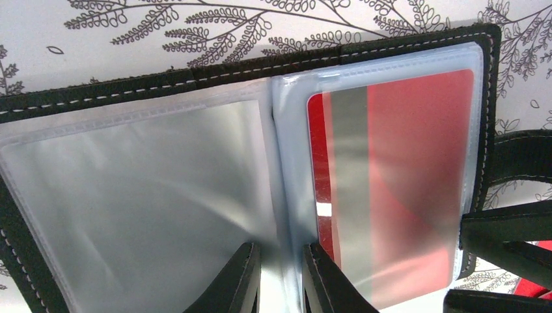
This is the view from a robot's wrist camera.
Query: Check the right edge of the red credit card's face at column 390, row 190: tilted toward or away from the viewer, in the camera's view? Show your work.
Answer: Normal (right, down, forward): [0.25, 0.30, -0.92]
Result: away
